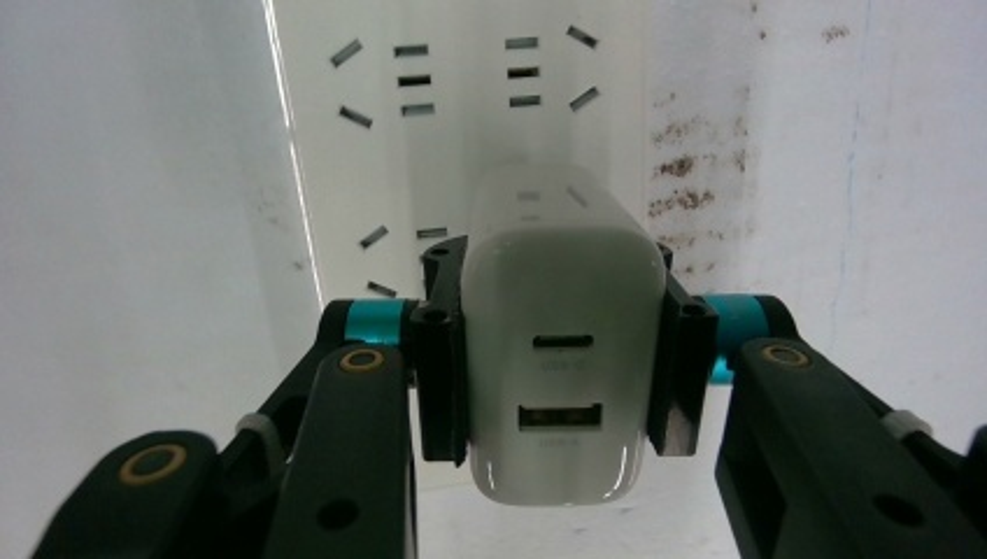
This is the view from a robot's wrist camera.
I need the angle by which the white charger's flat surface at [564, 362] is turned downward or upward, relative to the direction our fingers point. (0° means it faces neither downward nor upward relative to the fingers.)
Down by 2 deg
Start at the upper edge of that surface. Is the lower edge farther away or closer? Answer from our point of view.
Farther away
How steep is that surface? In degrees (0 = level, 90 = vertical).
5 deg
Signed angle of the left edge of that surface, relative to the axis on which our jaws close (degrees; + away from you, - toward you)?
-3
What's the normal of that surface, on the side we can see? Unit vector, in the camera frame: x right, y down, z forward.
x=0.05, y=0.34, z=-0.94
